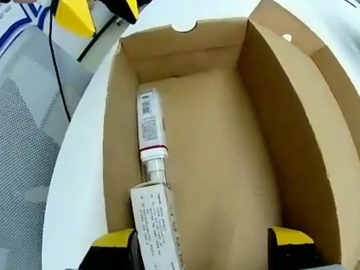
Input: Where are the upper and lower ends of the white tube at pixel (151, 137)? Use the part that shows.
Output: (149, 89) and (156, 184)
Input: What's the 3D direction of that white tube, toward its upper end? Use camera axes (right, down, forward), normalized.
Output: (-0.12, -0.92, 0.36)
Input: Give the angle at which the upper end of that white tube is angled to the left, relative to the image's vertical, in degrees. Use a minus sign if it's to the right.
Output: 4
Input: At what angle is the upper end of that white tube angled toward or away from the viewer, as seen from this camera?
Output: 23 degrees away
